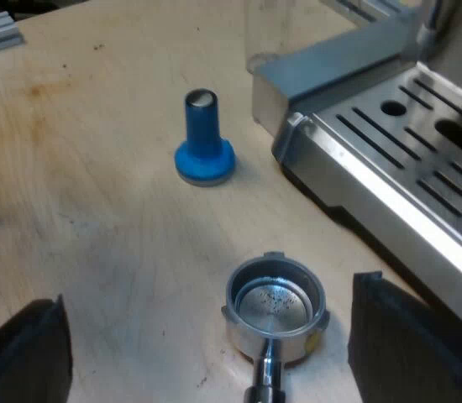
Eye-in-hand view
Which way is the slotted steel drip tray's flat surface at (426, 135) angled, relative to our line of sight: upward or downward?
upward

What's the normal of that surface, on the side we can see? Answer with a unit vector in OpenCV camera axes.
[0.01, -0.65, -0.76]

